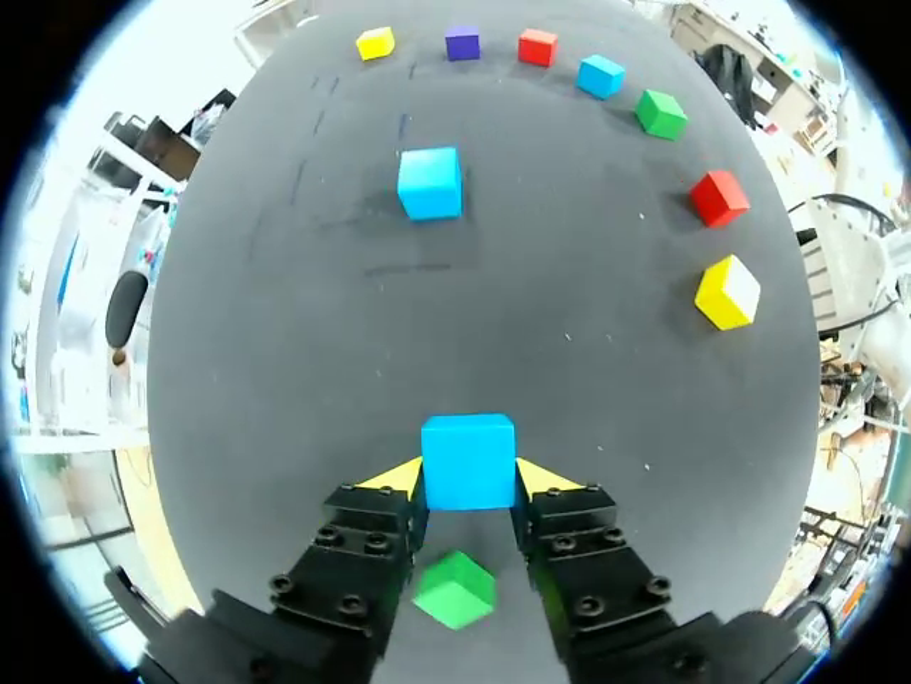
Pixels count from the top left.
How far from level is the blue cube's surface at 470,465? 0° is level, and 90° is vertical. 6 degrees
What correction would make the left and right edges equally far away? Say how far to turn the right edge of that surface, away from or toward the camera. 0 degrees
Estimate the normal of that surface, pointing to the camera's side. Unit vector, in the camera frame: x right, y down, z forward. [-0.05, -0.06, -1.00]
